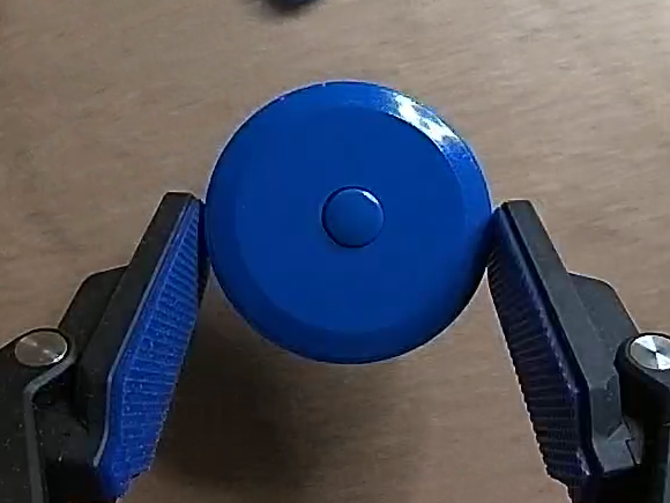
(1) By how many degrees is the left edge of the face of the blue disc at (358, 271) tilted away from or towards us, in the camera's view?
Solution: towards by 5 degrees
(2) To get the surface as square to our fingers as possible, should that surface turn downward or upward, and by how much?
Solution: turn it down by 36 degrees
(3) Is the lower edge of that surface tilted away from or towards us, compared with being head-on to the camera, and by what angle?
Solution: towards by 1 degree
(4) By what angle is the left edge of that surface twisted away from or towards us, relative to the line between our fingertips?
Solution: towards by 4 degrees
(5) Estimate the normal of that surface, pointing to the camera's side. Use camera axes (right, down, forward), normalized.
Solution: (0.06, -0.04, -1.00)
